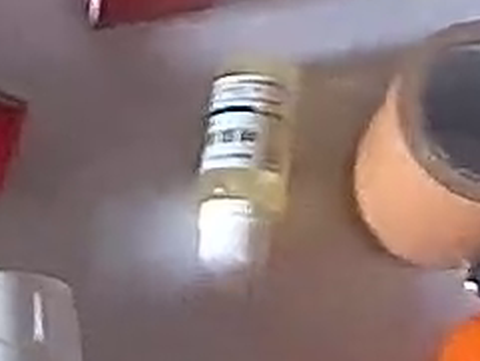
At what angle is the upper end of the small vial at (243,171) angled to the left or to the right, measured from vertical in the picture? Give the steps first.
Ends: upper (254,68); lower (230,273)
Result: right by 7 degrees
